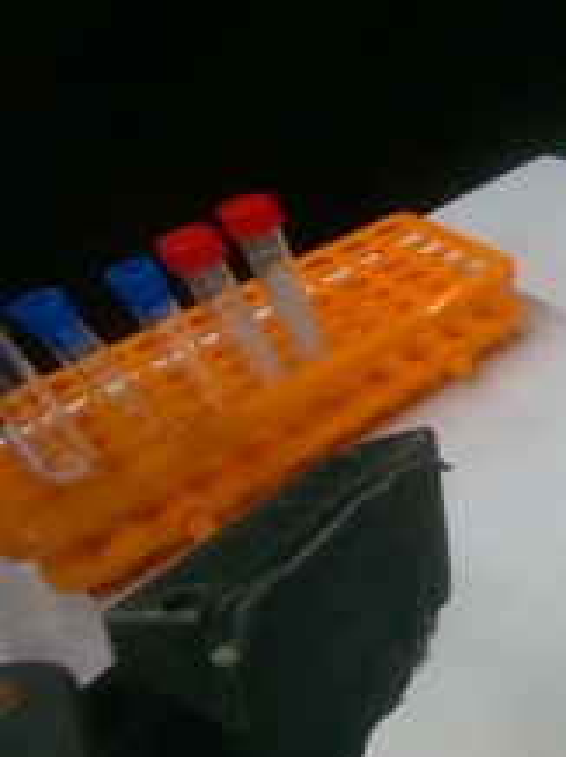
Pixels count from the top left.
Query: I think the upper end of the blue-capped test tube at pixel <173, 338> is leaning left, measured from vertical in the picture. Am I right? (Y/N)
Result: Y
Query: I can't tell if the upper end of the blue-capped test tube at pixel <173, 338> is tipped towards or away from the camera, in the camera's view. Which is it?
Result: towards
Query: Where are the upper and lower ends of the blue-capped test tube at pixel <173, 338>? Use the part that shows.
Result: <128, 261> and <215, 411>
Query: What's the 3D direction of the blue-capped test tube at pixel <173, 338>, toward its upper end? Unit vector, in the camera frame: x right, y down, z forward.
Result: x=-0.24, y=-0.65, z=-0.72
